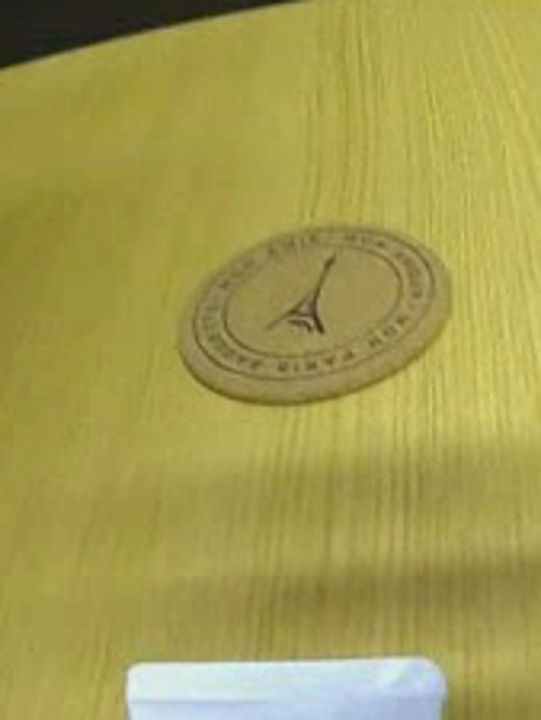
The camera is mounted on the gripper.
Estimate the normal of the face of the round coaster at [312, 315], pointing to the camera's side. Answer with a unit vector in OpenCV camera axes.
x=-0.27, y=-0.71, z=-0.65

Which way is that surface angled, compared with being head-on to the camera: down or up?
up

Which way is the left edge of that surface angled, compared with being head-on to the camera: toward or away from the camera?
away from the camera

